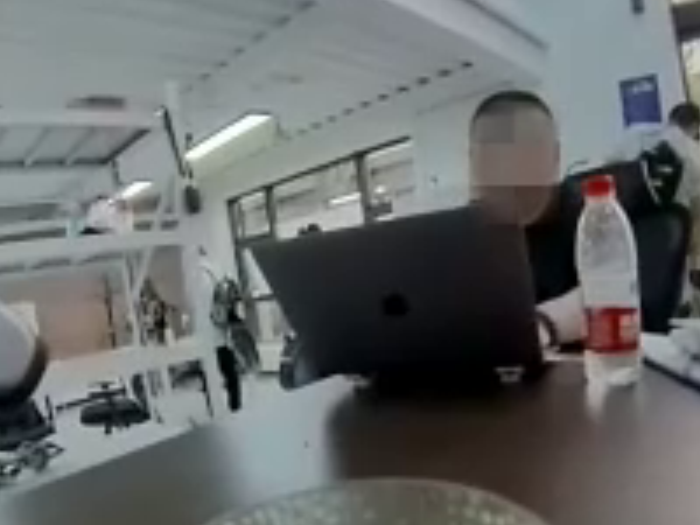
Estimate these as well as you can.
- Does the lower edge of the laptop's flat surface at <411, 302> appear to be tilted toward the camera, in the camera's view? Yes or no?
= No
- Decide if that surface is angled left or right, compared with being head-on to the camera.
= Left
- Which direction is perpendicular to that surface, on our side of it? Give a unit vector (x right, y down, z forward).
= [-0.30, 0.57, -0.76]
